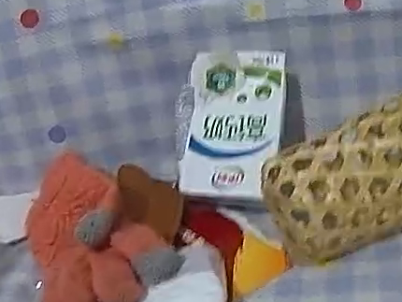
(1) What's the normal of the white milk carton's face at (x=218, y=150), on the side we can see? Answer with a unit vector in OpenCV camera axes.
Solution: [-0.20, -0.45, -0.87]
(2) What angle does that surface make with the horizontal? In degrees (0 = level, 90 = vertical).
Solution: 37°
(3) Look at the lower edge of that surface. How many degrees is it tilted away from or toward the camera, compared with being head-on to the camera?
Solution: 27° toward
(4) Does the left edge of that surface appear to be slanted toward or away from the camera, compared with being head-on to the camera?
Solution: away
